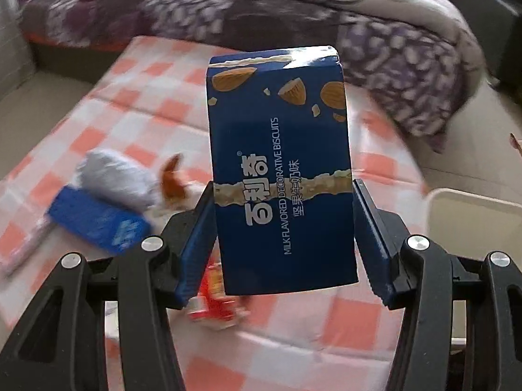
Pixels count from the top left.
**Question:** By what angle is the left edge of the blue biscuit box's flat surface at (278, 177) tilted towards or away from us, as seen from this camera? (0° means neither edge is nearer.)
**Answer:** 2° away from us

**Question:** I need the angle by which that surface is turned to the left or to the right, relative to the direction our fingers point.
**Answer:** 1° to the left

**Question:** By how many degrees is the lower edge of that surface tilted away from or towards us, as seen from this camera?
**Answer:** 6° away from us

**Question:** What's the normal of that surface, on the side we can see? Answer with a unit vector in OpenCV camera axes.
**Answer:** [-0.09, 0.17, -0.98]

